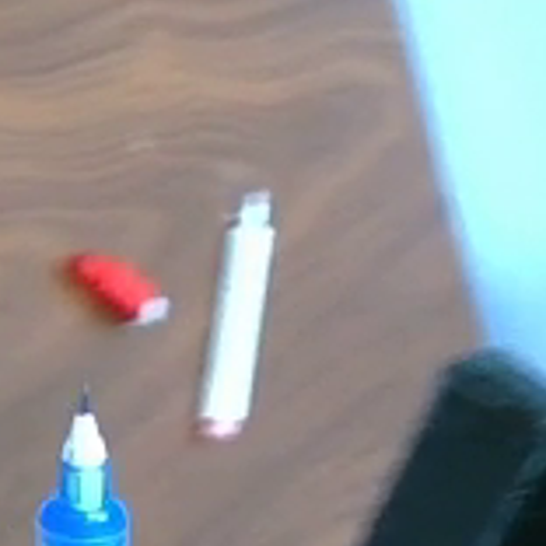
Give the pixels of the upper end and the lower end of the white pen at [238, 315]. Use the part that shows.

[258, 190] and [219, 438]

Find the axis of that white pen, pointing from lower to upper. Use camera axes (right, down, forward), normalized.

(0.11, -0.82, 0.57)

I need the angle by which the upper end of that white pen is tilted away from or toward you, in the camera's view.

Away by 33 degrees.

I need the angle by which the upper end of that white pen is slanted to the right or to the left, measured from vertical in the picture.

Right by 9 degrees.

